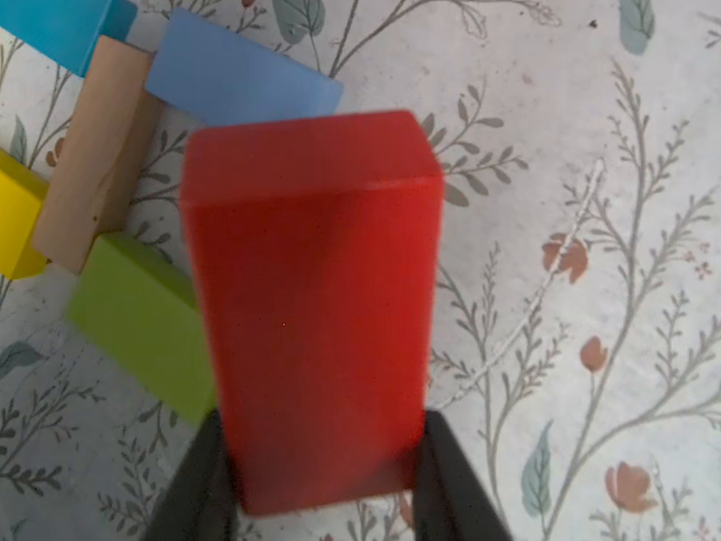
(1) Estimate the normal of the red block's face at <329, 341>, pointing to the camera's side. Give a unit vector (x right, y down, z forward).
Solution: x=0.13, y=0.63, z=-0.77
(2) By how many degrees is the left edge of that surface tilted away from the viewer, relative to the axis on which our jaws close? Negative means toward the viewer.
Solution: -4
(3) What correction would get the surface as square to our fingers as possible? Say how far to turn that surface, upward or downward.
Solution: turn it 2 deg downward
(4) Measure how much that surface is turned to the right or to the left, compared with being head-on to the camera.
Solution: 7 deg to the right
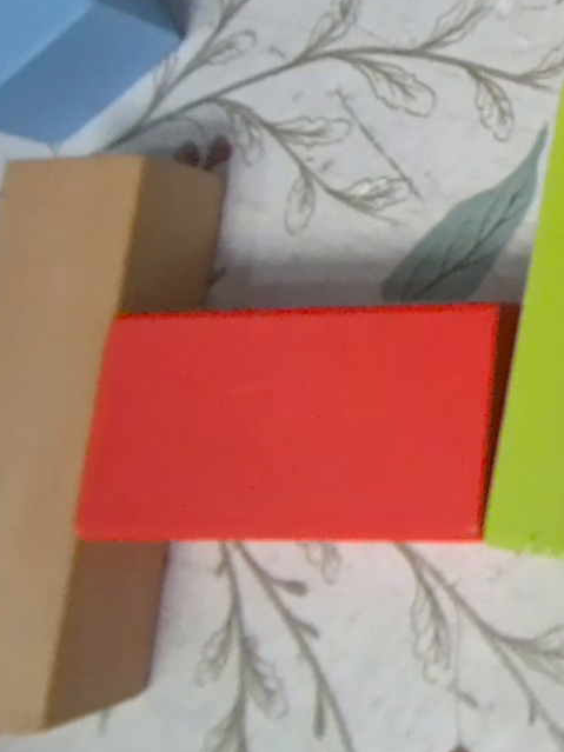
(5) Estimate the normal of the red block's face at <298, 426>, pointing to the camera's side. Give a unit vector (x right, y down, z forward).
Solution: x=-0.68, y=-0.05, z=-0.73
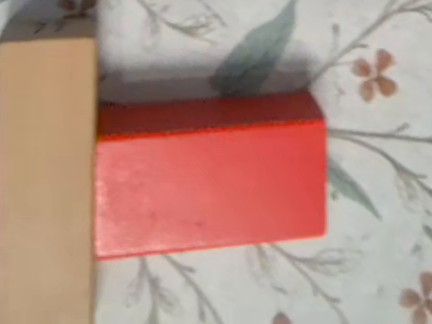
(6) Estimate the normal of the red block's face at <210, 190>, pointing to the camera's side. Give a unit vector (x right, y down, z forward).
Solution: x=0.13, y=0.48, z=-0.87
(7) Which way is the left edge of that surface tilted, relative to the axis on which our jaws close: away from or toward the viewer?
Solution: toward the viewer
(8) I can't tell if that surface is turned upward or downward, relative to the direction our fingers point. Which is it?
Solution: upward
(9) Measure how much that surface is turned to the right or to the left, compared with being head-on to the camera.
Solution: 8 deg to the right
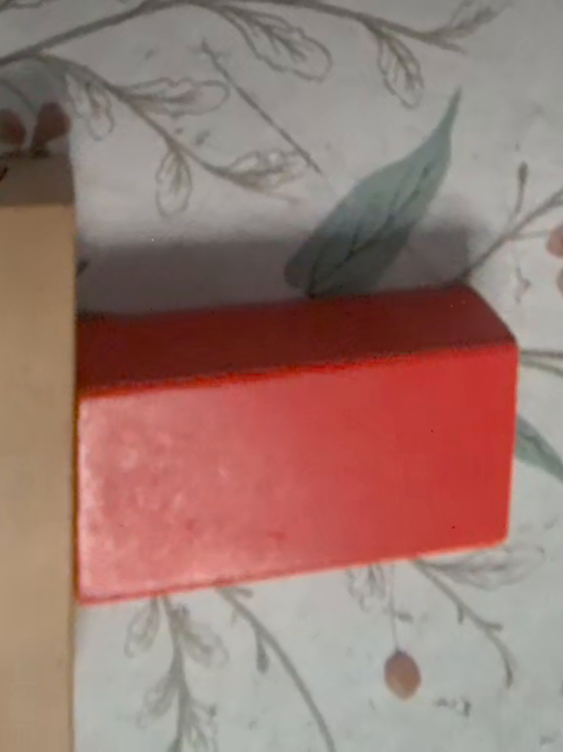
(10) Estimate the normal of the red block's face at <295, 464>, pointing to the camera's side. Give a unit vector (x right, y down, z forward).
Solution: x=0.24, y=0.52, z=-0.82
